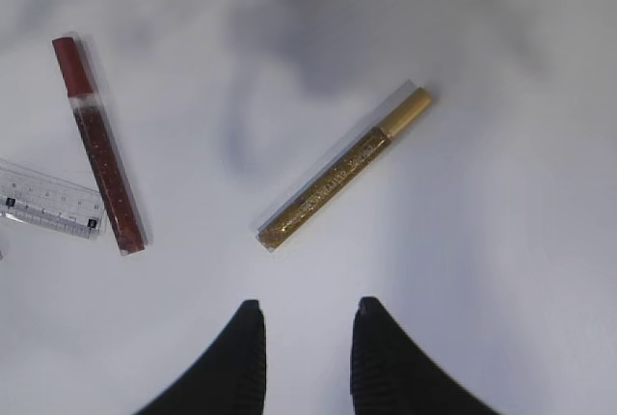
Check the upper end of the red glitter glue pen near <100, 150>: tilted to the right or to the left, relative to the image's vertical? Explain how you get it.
Ends: upper <63, 37>; lower <133, 252>
Result: Left.
